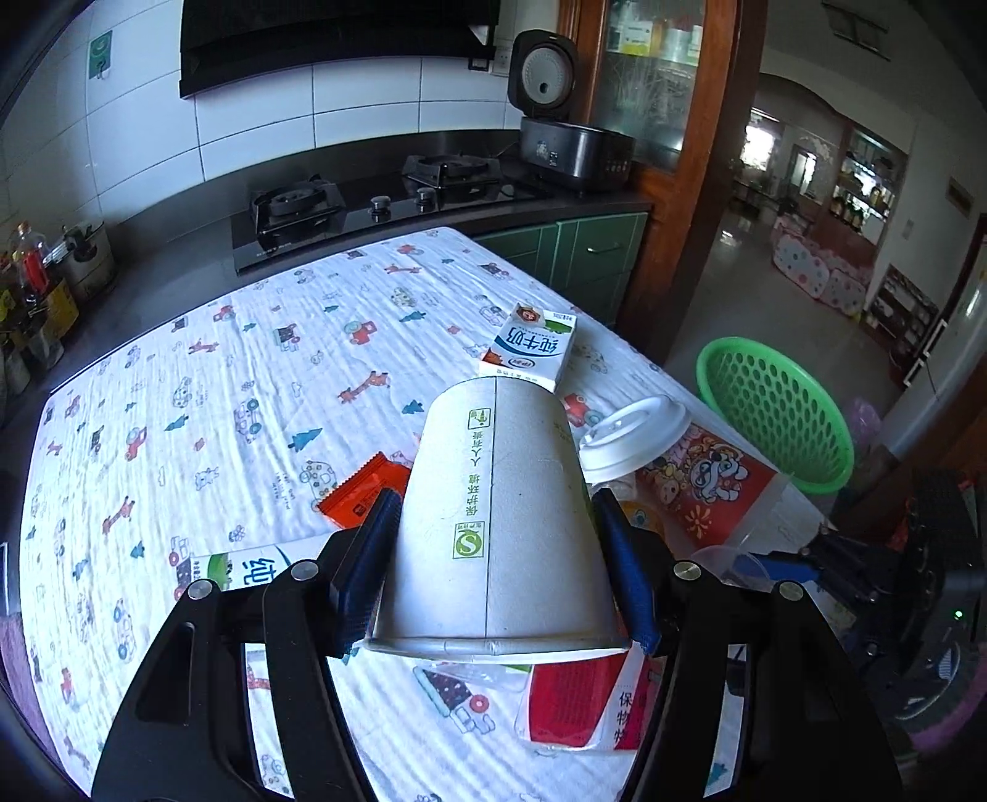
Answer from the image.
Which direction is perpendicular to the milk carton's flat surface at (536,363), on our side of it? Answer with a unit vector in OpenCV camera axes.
x=0.05, y=-0.74, z=-0.67
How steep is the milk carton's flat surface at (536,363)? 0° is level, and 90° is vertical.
5 degrees
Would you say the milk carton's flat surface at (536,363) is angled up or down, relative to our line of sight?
Up
